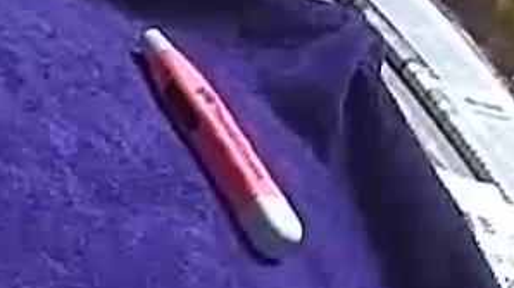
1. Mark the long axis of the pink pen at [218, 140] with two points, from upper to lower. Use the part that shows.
[143, 31] and [287, 252]
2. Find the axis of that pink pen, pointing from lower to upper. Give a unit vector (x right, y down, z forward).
[-0.49, -0.70, 0.52]
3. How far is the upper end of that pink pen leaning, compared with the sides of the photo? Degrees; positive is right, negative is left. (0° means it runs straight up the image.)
-33
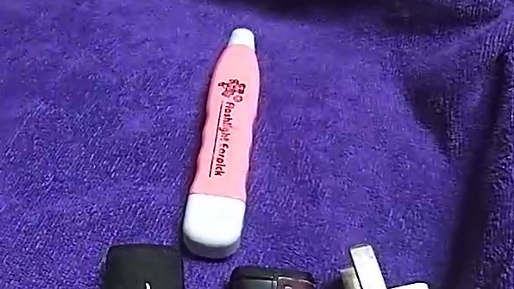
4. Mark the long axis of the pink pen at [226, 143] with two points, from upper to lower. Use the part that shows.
[245, 28] and [205, 257]
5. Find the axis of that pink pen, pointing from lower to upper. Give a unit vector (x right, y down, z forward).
[0.11, -0.78, 0.62]
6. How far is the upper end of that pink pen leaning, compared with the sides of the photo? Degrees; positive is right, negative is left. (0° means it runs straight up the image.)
10
